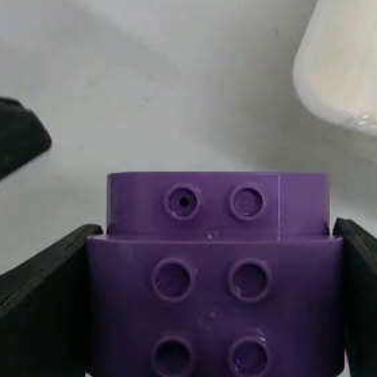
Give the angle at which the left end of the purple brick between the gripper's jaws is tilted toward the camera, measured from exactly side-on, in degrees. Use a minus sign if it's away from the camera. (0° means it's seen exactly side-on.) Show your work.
Ends: left (107, 210); right (329, 201)
Axis, right to left (right, down, forward): x=-1.00, y=0.04, z=0.06
Result: 0
